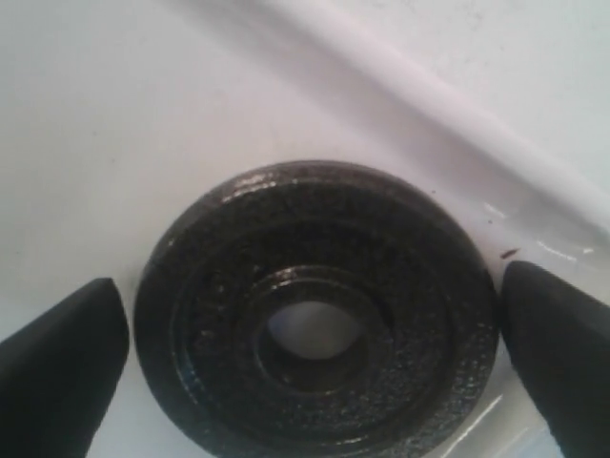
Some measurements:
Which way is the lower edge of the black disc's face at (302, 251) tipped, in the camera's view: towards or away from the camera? away
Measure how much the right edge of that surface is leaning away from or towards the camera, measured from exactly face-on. away by 1°
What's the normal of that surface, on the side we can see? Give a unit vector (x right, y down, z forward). (0.02, 0.33, -0.94)
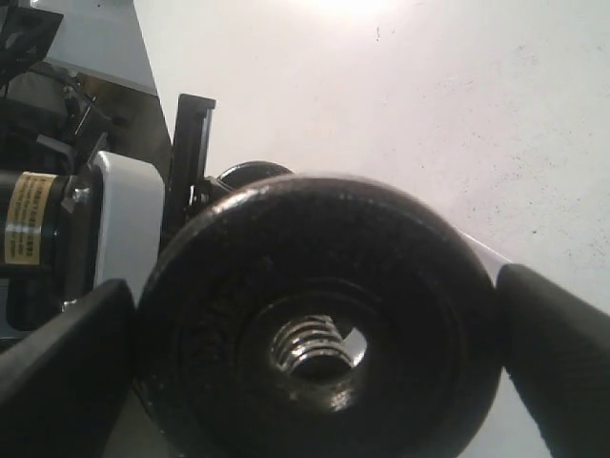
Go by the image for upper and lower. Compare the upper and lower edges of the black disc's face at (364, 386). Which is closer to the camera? upper
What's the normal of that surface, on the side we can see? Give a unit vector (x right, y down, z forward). (0.01, 0.18, -0.98)
